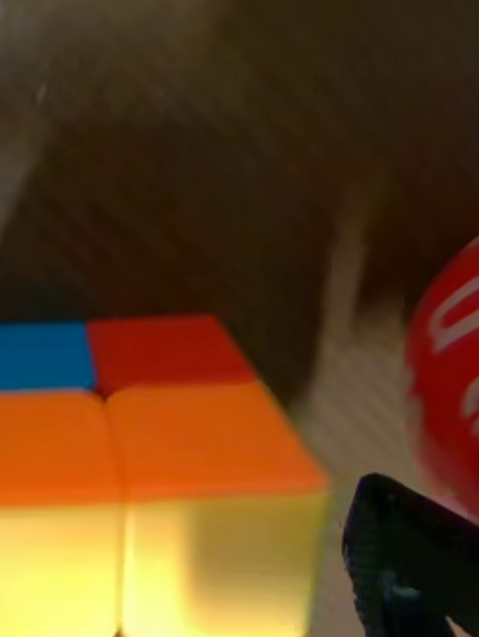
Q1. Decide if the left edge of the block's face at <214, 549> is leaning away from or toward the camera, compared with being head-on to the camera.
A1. toward

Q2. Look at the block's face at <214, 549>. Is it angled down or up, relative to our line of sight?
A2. down

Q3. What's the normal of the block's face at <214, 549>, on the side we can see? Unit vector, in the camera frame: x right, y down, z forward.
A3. [0.29, 0.40, -0.87]

